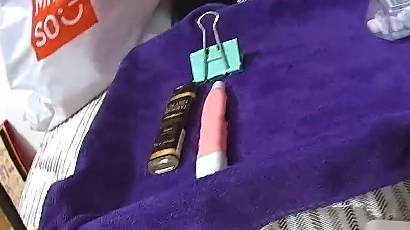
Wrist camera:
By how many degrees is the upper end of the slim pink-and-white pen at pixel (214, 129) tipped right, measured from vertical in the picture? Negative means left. 3
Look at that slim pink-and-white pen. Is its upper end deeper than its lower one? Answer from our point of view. yes
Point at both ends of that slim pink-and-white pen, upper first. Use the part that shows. (218, 81) and (212, 178)
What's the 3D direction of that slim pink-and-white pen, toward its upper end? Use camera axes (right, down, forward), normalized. (0.06, -0.62, 0.78)
